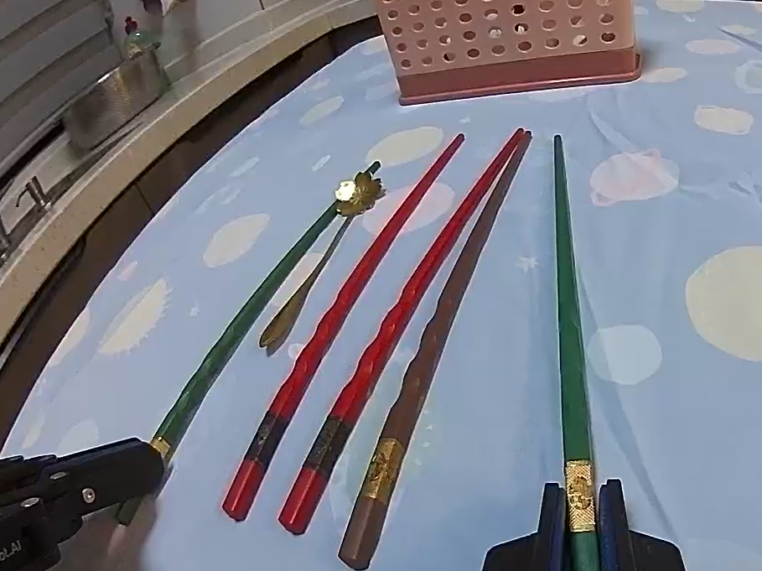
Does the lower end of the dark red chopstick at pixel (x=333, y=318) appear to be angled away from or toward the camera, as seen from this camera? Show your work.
Ends: lower (x=231, y=518); upper (x=462, y=134)
Axis, upper to lower (right, down, forward): x=-0.41, y=0.68, z=-0.61
Result: toward
